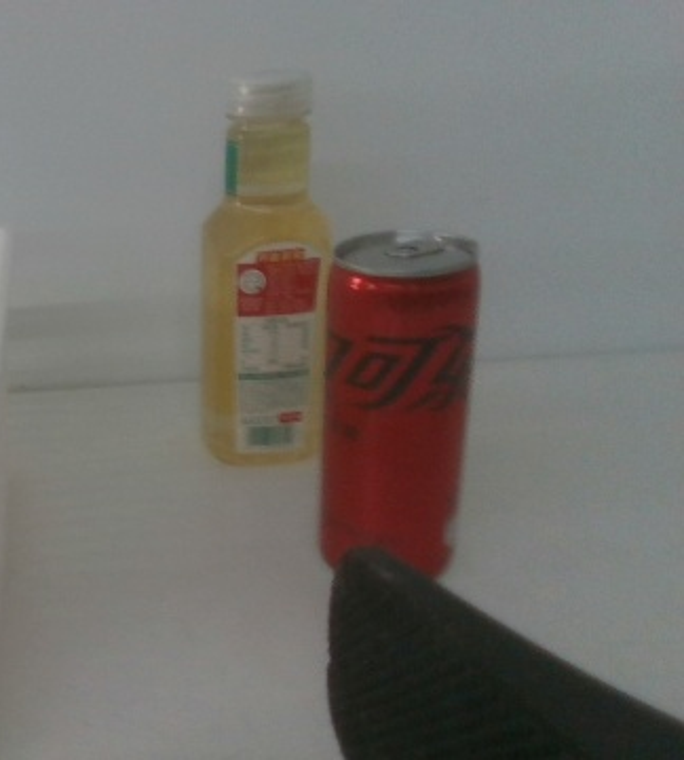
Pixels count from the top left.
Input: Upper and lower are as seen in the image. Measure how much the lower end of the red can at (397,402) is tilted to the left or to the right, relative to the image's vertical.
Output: 5° left
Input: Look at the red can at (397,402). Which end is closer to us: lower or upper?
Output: upper
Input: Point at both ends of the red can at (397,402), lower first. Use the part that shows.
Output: (383,571) and (411,233)
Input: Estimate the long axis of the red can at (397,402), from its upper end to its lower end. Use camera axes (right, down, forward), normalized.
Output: x=-0.04, y=0.88, z=0.48
